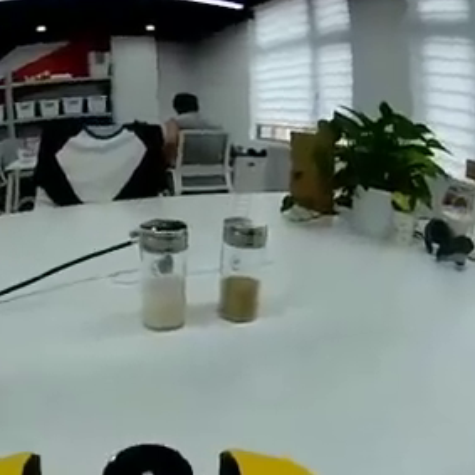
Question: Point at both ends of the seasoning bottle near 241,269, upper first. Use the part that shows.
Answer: 245,217 and 235,321

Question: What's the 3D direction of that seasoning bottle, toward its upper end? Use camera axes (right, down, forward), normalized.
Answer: (0.08, -0.96, -0.28)

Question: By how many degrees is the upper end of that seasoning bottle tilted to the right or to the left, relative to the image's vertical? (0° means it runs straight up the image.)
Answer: 5 degrees right.

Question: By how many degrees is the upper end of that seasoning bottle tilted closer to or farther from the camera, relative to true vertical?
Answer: 0 degrees.

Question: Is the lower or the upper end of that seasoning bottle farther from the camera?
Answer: Lower.

